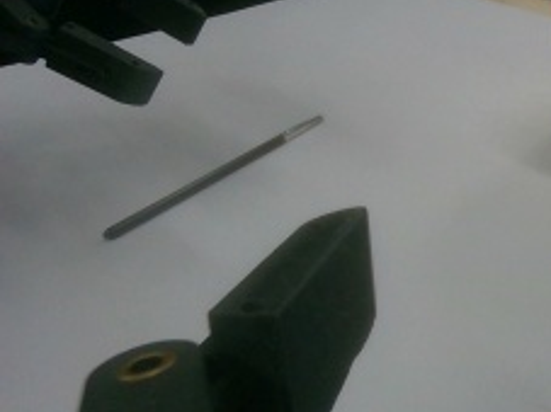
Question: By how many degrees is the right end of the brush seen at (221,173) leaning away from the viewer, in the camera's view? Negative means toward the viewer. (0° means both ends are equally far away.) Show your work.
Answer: Ends: right (321,117); left (104,238)
Axis, left to right (right, down, forward): [0.75, -0.53, 0.39]
Result: 22

